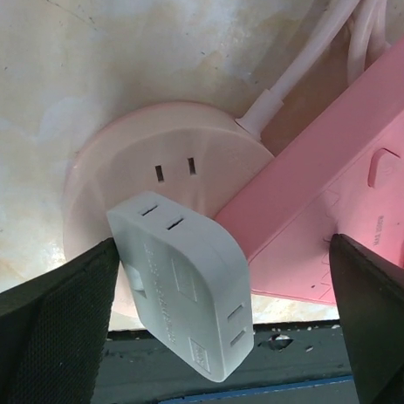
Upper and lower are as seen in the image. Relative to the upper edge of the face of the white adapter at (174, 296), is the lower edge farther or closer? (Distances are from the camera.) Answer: Farther
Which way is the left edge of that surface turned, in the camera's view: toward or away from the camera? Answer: Away from the camera
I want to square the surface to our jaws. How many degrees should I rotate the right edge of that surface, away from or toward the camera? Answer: Turn it away from the camera by 40°
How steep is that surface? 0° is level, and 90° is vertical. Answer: 58°
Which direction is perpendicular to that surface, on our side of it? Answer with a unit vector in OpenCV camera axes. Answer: (-0.68, 0.41, -0.60)
